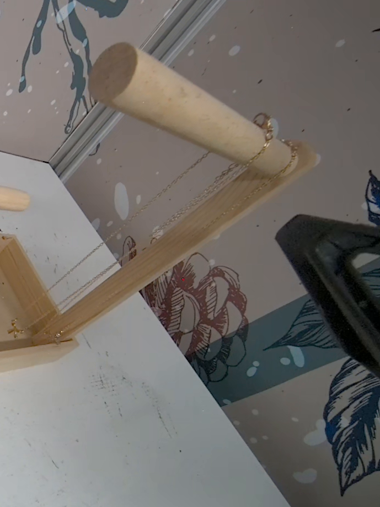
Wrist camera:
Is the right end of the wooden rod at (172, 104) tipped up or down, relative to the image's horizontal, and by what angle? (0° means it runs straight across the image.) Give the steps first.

Ends: right (257, 153); left (96, 61)
Result: 30 degrees down

